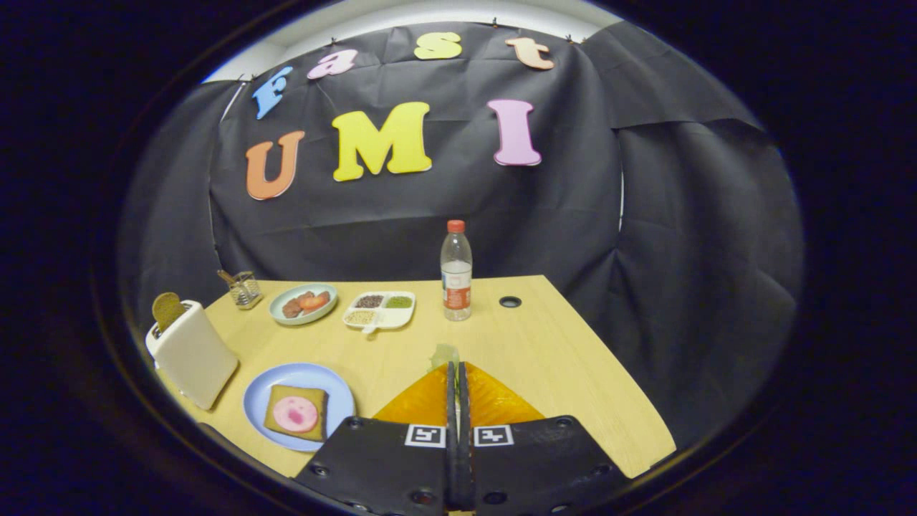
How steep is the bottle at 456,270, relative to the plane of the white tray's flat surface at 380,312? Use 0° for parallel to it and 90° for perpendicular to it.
83 degrees.
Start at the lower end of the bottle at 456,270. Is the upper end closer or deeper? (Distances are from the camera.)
Closer.
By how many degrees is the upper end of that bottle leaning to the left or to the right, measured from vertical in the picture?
1 degree left.
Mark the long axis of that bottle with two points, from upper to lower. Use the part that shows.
455,220 and 458,320
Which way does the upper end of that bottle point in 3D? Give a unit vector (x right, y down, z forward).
[-0.02, -0.97, -0.23]
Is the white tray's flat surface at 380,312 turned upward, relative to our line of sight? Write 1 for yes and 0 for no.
1
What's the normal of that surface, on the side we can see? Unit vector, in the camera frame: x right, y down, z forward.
[-0.02, -0.94, -0.35]
